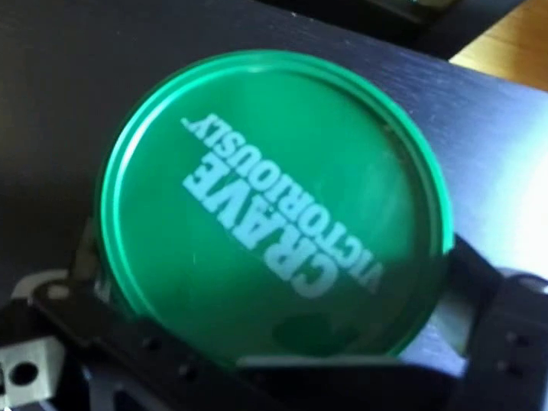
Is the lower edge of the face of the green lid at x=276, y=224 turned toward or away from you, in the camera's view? Toward
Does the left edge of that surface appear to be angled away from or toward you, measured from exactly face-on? Toward
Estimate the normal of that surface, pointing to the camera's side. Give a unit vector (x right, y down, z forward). (0.21, -0.22, -0.95)
